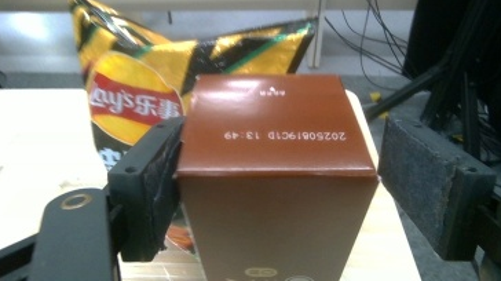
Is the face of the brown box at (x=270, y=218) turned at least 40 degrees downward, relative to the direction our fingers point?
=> No
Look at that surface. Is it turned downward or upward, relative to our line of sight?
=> Down
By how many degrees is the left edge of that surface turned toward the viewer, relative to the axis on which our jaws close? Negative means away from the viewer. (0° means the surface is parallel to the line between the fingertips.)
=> -1
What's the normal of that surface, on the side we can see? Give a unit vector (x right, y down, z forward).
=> [-0.03, 0.68, -0.73]
